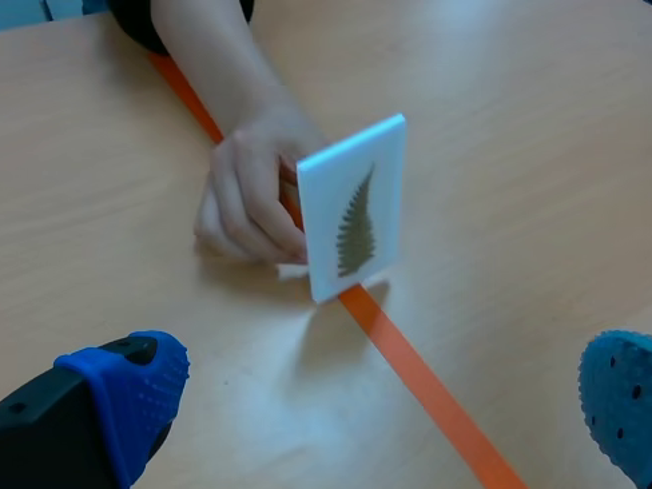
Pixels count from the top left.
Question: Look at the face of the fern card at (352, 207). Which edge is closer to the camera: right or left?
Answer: left

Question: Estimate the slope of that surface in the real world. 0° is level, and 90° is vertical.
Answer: 83 degrees

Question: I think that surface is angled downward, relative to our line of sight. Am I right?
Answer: yep

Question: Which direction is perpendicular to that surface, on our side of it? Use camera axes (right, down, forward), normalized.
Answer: (0.54, 0.57, -0.62)

